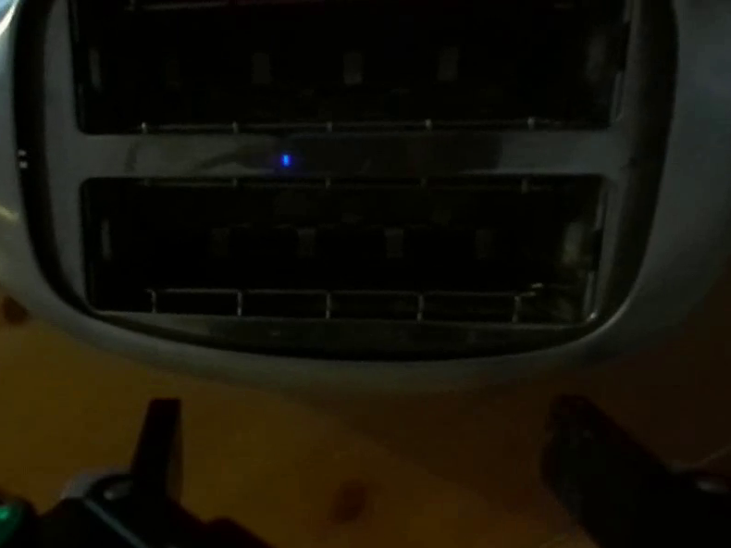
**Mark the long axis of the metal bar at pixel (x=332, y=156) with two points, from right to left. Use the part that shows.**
(x=629, y=153) and (x=64, y=158)

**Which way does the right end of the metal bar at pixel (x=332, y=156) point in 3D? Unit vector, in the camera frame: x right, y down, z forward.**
[1.00, 0.02, 0.04]

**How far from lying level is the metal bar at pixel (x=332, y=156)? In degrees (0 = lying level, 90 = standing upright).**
1 degree

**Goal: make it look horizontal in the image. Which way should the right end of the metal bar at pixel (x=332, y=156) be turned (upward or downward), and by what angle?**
0 degrees

